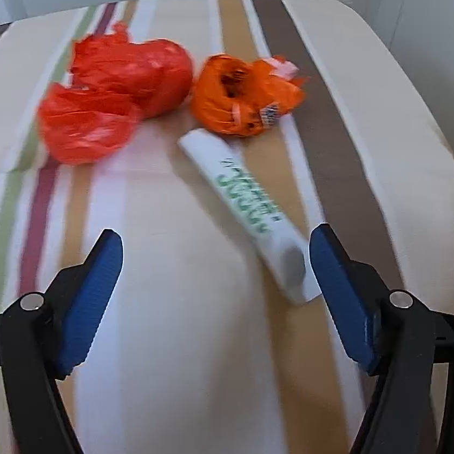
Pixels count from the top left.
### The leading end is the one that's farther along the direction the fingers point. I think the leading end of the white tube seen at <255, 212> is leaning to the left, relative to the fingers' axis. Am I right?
yes

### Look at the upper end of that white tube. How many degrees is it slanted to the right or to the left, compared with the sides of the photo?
36 deg left

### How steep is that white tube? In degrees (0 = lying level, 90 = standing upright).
3 deg

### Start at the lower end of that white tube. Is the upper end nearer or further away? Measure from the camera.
further away

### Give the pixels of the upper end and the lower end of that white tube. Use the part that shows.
<193, 127> and <317, 296>

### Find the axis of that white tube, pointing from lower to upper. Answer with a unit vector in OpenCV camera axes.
(-0.52, -0.78, 0.34)

